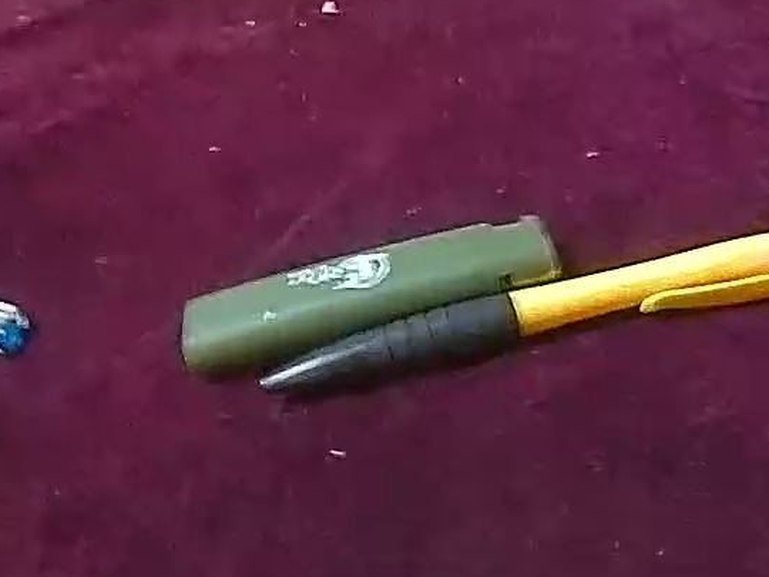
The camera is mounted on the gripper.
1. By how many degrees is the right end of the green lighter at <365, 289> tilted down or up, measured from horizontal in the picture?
17 deg up
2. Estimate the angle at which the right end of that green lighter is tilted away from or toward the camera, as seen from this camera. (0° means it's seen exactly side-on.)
1 deg toward
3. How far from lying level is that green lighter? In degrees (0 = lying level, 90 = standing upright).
1 deg
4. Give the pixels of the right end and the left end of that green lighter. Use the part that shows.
<552, 235> and <182, 351>
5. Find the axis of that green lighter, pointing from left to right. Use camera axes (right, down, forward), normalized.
x=0.96, y=-0.29, z=0.00
